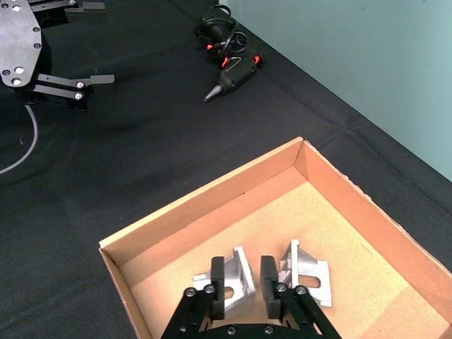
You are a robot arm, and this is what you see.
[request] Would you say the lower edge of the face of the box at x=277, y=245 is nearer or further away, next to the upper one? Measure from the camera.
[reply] nearer
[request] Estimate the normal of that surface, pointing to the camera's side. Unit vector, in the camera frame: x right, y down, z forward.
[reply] [0.06, -0.58, -0.81]
